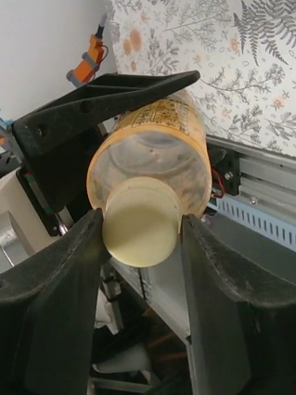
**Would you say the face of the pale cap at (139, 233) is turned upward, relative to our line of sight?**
No.

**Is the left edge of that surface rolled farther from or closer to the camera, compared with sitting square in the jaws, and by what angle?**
Farther by 2 degrees.

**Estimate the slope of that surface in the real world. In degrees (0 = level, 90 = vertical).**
61 degrees.

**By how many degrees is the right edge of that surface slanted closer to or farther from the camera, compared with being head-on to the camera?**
Closer by 3 degrees.

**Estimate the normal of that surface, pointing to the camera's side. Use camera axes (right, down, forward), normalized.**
[-0.03, 0.21, -0.98]

